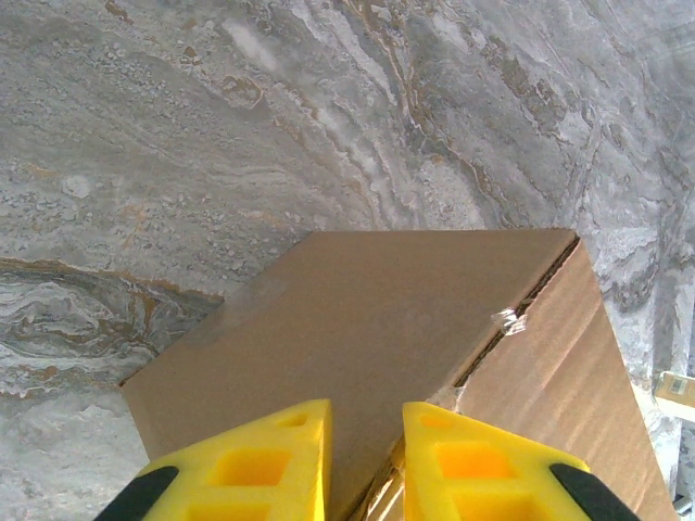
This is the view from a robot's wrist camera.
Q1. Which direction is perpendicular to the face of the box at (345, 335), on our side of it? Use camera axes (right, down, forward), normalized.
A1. x=-0.50, y=-0.78, z=-0.37

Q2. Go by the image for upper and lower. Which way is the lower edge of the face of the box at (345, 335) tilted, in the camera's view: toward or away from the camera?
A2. toward

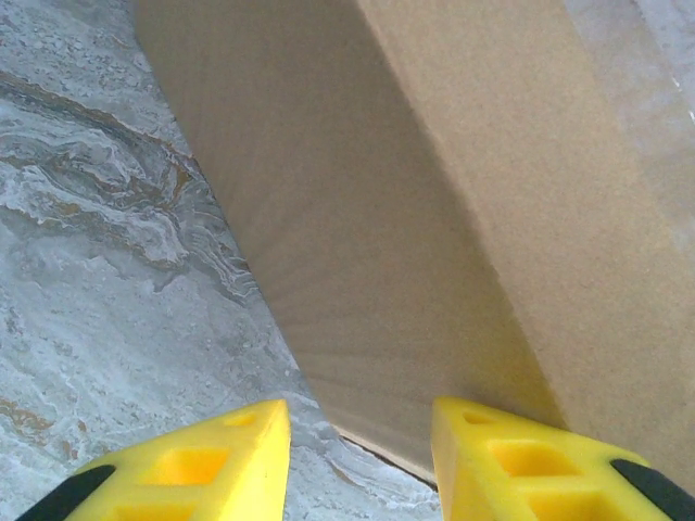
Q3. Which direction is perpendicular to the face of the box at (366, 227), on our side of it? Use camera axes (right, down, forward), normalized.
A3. x=-0.82, y=0.39, z=-0.43

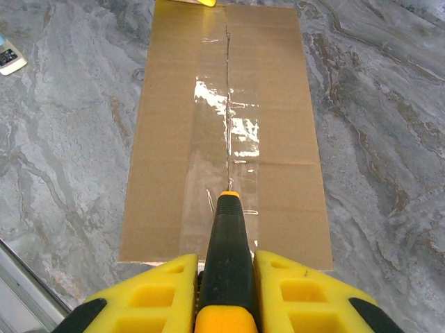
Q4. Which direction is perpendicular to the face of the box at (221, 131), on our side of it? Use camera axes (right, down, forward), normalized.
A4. x=0.06, y=-0.37, z=-0.93

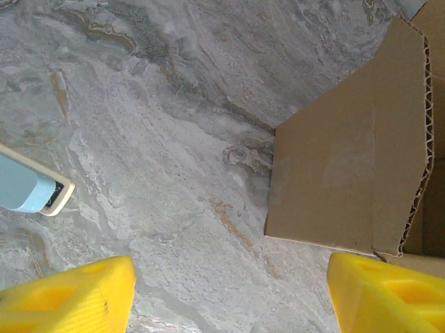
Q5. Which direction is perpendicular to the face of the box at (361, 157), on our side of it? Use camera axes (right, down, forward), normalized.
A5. x=-0.98, y=-0.16, z=-0.14

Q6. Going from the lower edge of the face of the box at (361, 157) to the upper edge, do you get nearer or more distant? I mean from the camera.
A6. more distant

